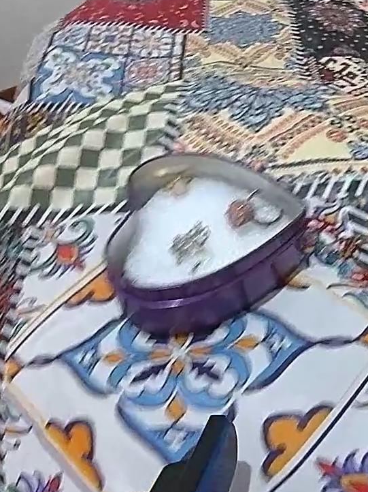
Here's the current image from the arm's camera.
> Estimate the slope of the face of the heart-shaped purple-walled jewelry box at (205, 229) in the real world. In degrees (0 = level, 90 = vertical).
9°
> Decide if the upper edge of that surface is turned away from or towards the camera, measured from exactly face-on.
away
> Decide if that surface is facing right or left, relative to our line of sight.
left
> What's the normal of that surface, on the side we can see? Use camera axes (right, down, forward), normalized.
x=-0.24, y=-0.68, z=-0.70
